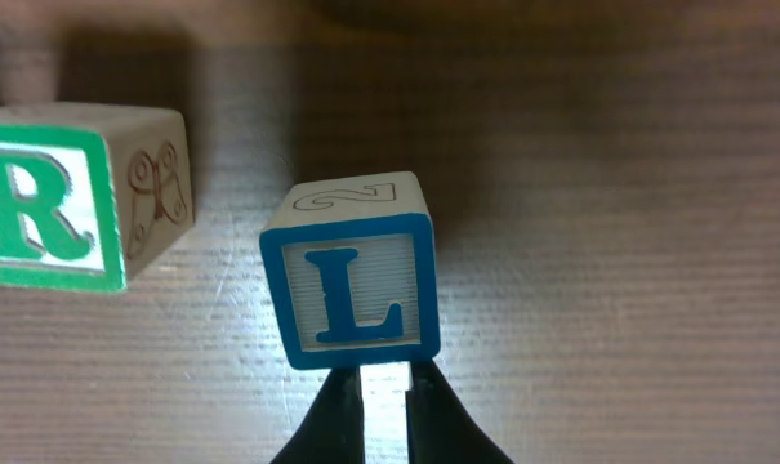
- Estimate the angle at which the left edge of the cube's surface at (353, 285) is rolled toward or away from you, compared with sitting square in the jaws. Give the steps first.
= Normal (right, down, forward): (0.02, 0.35, -0.94)
Line between the fingertips: (1.00, 0.01, 0.04)
Result: Away by 1°
